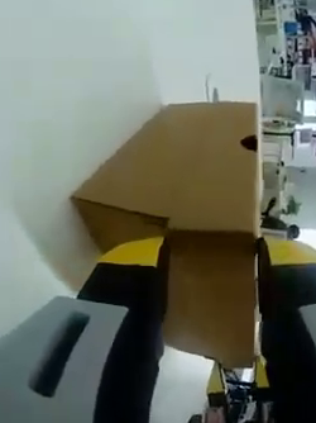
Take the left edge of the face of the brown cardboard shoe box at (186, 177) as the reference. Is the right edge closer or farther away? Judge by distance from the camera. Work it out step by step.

Normal (right, down, forward): (-0.28, -0.73, -0.62)
Result: closer

